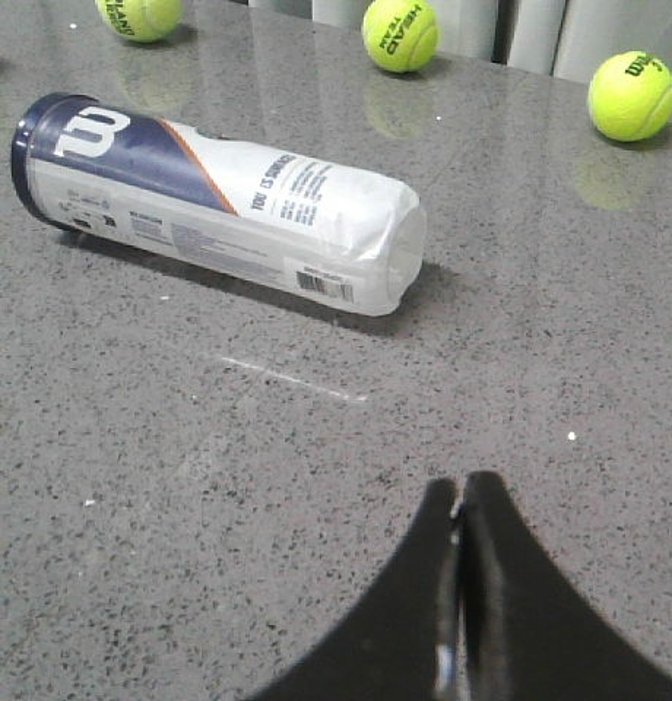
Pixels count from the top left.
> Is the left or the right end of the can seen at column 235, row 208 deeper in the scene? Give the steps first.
Ends: right column 420, row 267; left column 13, row 138
Axis, left to right (right, down, forward): [0.89, 0.31, -0.33]
Result: left
